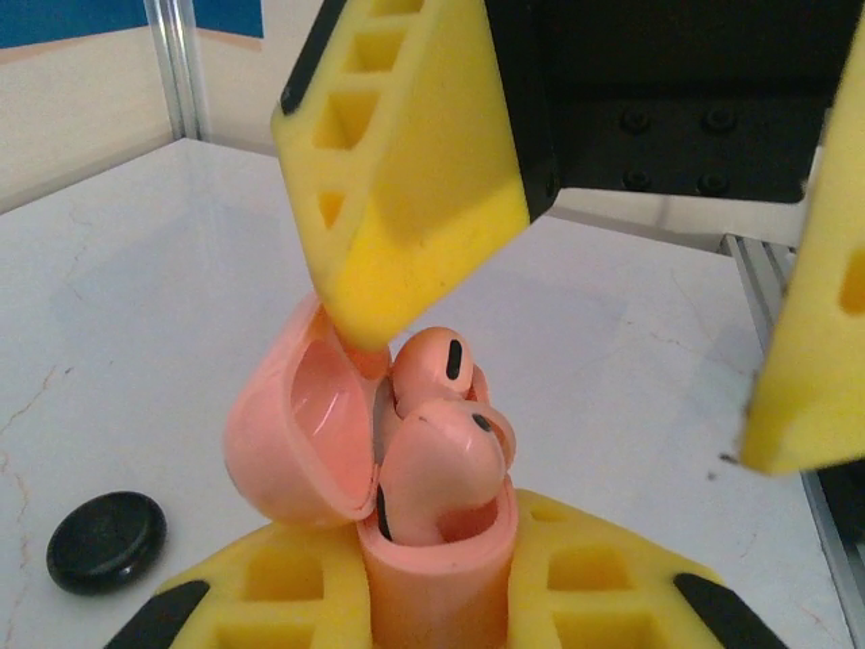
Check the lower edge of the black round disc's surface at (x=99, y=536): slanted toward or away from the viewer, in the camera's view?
Toward
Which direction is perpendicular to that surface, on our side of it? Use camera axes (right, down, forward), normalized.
(0.13, -0.78, -0.61)
